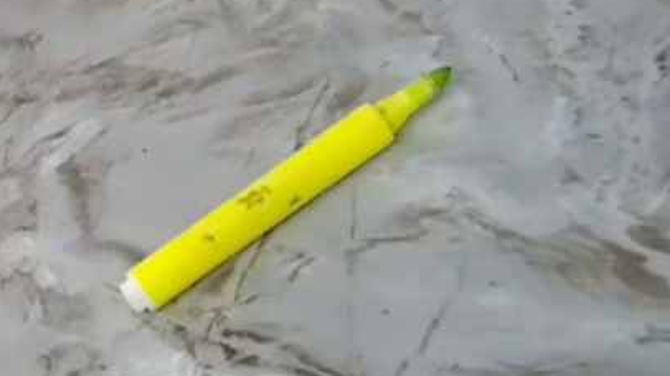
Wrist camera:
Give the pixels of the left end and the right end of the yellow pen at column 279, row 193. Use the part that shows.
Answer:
column 127, row 302 and column 450, row 71
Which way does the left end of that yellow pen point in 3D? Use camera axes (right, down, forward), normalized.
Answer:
[-0.78, 0.58, -0.24]
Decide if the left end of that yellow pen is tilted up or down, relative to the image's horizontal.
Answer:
Down
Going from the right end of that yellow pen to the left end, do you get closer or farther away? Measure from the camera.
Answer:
Closer
